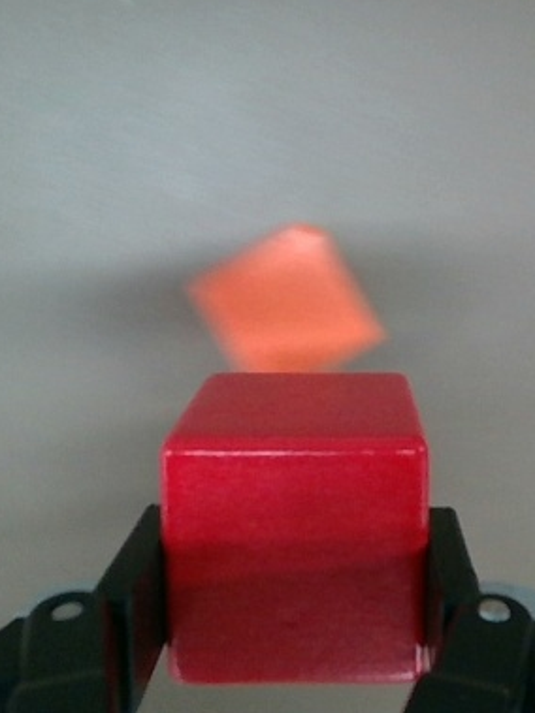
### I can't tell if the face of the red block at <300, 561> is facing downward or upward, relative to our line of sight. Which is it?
downward

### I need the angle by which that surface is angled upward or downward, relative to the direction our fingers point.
1 deg downward

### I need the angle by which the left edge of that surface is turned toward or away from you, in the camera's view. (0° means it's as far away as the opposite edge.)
3 deg away from me

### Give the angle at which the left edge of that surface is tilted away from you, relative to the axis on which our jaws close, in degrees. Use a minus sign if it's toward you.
0

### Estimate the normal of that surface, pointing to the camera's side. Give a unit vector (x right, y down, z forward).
[-0.10, 0.22, -0.97]

